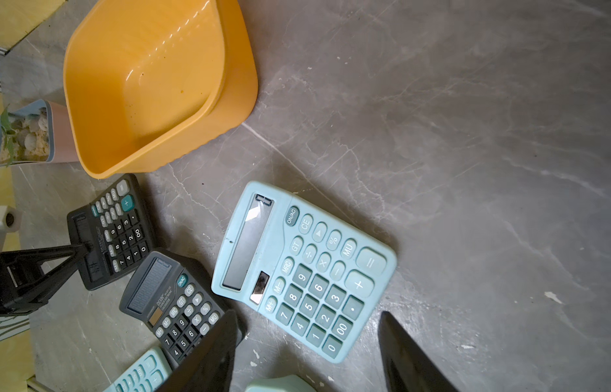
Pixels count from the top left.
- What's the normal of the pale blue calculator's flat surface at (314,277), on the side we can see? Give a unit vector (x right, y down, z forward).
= x=-0.28, y=0.10, z=-0.96
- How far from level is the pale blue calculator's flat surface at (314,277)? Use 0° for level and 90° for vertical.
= 7°.
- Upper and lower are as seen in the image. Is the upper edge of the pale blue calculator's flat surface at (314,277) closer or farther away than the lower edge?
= Closer.
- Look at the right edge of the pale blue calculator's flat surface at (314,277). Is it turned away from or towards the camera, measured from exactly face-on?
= Towards.
